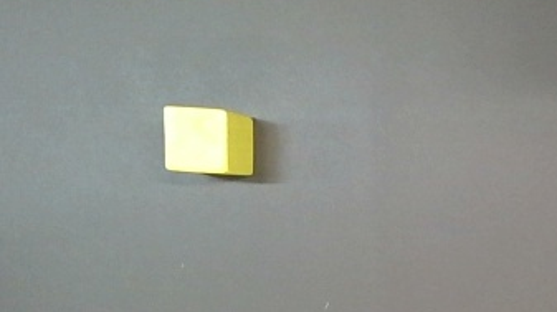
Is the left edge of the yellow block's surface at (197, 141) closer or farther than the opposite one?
farther

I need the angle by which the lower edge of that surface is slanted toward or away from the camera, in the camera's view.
toward by 3°

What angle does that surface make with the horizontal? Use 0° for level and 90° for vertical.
4°

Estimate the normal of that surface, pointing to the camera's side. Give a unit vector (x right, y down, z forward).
(-0.32, -0.04, -0.95)

